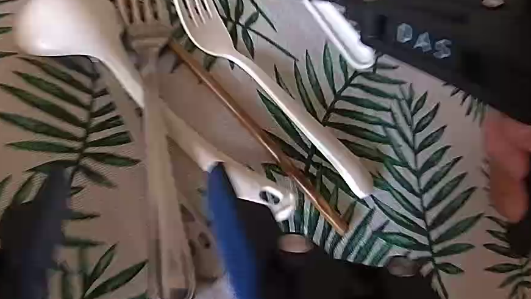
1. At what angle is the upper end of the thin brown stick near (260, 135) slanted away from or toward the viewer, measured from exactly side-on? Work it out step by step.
Ends: upper (170, 40); lower (346, 232)
Axis, lower to upper (right, down, forward): [-0.68, -0.73, 0.09]
Result: away by 8°
